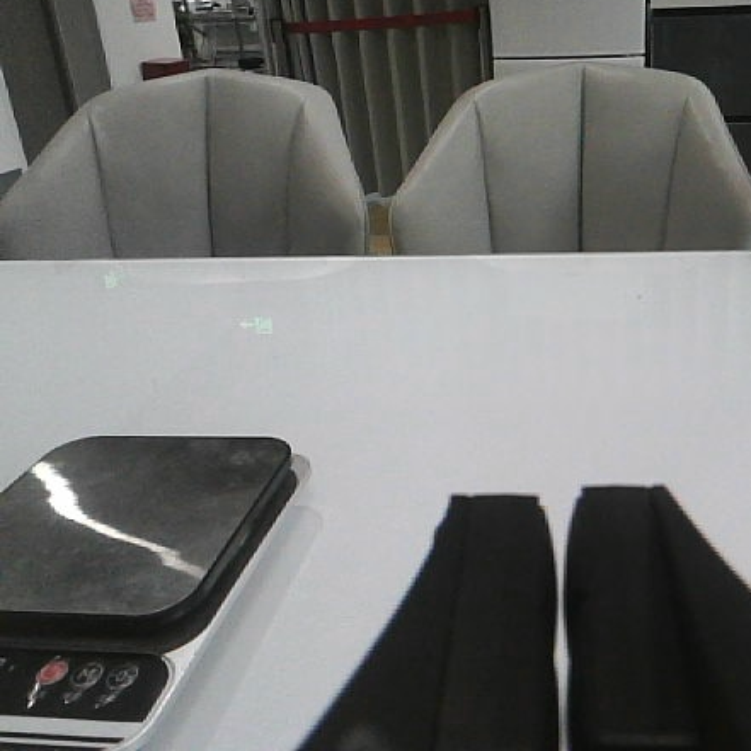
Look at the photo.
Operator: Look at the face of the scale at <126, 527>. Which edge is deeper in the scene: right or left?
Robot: left
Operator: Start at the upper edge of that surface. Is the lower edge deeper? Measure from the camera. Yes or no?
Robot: no
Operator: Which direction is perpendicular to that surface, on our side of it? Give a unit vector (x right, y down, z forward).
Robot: x=-0.12, y=-0.90, z=-0.43
